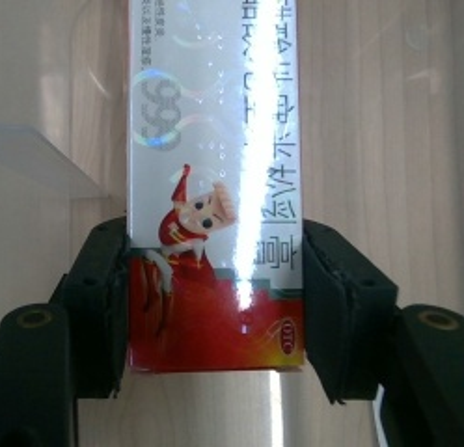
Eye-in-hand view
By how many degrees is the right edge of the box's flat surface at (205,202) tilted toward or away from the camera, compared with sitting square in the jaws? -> 1 deg toward the camera.
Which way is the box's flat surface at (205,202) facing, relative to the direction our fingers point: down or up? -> Up.
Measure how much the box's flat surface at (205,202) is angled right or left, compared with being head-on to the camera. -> 4 deg right.
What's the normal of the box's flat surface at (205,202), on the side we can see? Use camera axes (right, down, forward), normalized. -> (0.13, -0.05, -0.99)
